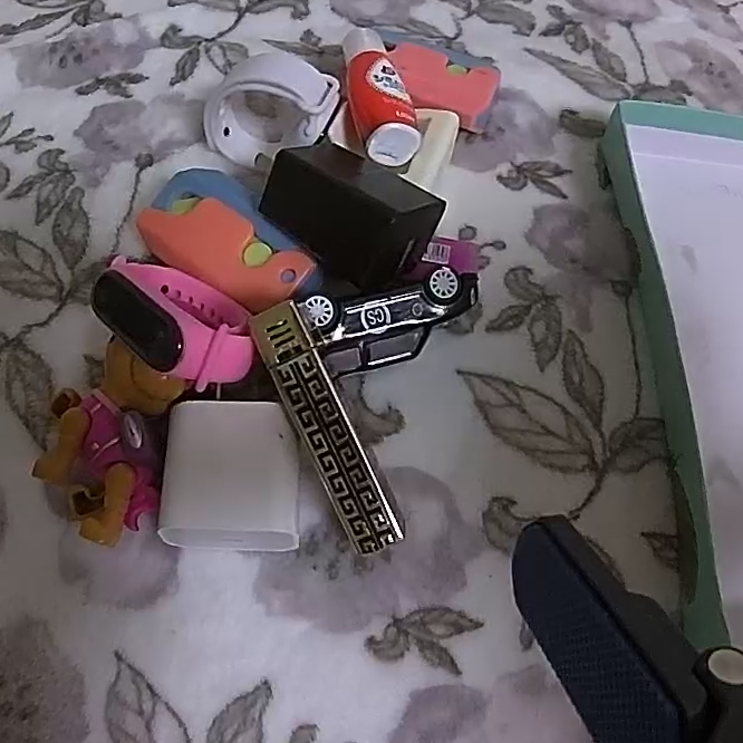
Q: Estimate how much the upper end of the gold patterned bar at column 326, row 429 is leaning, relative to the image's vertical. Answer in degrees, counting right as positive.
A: -26
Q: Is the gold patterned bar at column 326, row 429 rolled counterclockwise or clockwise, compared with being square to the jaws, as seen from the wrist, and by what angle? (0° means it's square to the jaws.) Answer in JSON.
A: {"direction": "counterclockwise", "degrees": 28}
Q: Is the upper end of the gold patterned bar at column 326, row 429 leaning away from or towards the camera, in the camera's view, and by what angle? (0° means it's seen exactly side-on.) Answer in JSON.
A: {"direction": "towards", "degrees": 6}
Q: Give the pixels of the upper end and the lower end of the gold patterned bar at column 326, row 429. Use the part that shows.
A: column 267, row 309 and column 383, row 550
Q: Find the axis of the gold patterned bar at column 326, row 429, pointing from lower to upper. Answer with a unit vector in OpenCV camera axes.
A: x=-0.44, y=-0.90, z=-0.05
